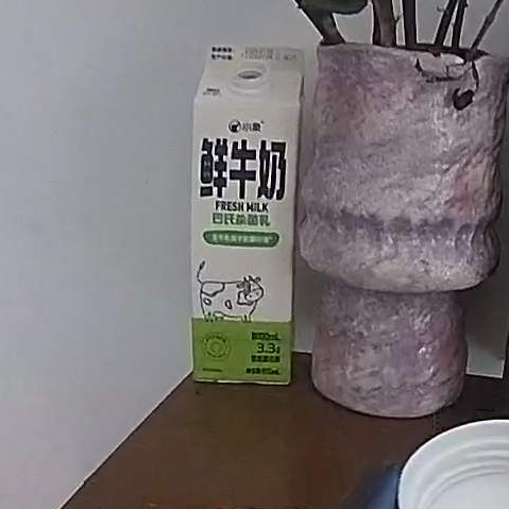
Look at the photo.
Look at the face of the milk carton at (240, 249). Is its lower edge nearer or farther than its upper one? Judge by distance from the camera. Farther.
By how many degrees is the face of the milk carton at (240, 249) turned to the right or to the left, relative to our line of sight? 8° left.
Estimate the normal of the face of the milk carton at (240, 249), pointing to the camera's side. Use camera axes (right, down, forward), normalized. (-0.12, 0.26, -0.96)
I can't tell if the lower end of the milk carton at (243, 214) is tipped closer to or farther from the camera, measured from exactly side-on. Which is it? Farther.
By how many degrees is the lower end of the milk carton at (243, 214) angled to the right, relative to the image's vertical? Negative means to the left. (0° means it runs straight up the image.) -3
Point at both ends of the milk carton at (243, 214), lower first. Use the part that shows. (240, 382) and (255, 47)
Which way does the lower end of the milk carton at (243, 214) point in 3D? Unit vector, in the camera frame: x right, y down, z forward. (-0.03, 0.97, 0.26)
